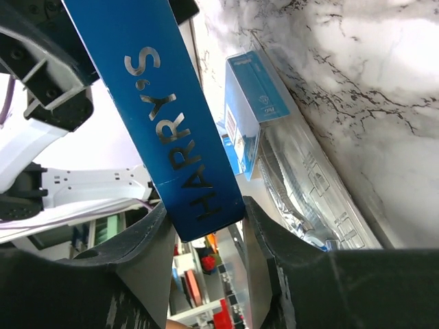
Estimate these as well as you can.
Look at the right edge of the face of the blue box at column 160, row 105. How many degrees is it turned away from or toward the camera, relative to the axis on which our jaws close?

11 deg away

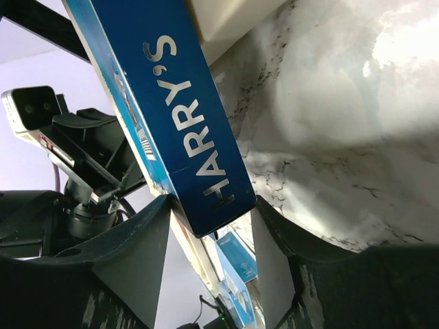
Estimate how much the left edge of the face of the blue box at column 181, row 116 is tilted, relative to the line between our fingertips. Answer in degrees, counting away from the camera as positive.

-20

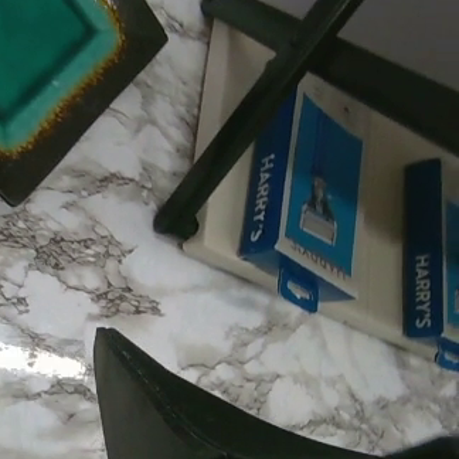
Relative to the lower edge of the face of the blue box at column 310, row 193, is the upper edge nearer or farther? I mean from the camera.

farther

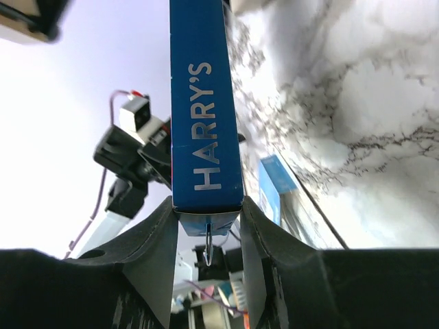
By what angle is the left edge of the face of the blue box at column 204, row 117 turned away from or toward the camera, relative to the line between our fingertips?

3 deg toward

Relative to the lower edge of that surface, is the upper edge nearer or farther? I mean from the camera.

farther

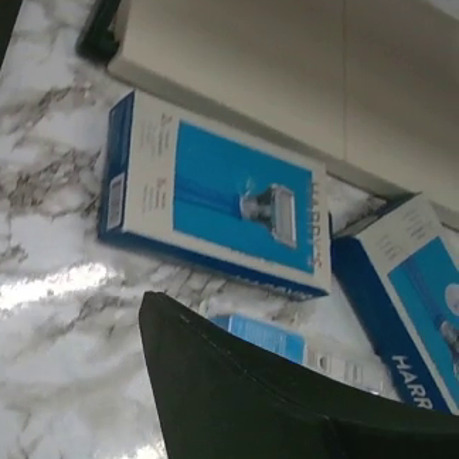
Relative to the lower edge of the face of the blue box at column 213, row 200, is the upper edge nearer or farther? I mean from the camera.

farther

